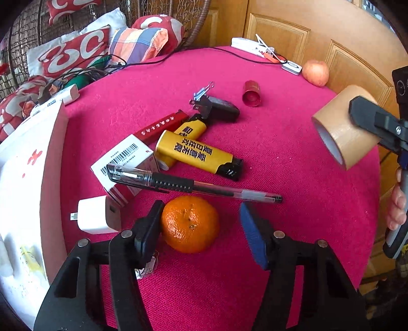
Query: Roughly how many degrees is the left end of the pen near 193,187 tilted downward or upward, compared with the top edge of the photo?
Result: 9° upward
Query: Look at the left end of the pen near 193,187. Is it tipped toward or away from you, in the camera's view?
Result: toward me
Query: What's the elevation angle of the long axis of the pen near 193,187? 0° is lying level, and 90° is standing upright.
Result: 17°
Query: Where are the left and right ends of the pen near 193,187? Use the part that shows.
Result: 105,171 and 282,198
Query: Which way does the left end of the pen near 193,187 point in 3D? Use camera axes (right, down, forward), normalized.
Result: [-0.94, -0.19, -0.29]
